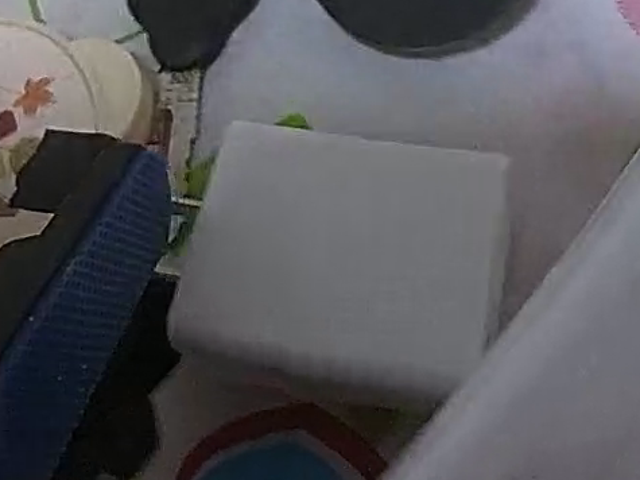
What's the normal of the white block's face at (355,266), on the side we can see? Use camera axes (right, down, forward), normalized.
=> (-0.19, -0.37, -0.91)
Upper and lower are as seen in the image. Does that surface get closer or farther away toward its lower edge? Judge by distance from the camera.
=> Closer.
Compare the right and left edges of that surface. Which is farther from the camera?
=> Left.
